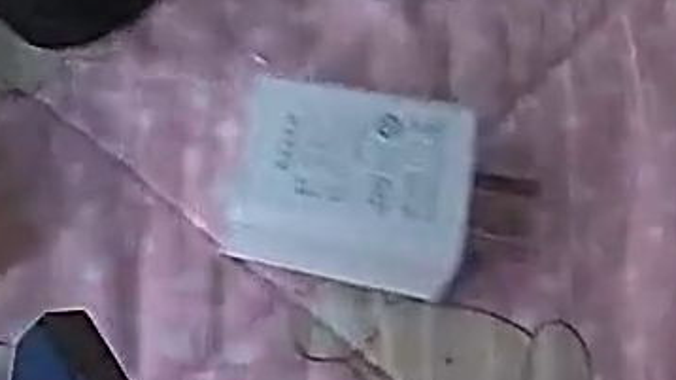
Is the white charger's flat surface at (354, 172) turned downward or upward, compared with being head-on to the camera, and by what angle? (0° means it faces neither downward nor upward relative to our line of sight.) upward by 24°
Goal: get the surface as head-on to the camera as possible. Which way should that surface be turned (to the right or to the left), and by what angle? turn it to the left by 6°
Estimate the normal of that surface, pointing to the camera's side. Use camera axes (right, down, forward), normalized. x=0.08, y=-0.39, z=-0.92
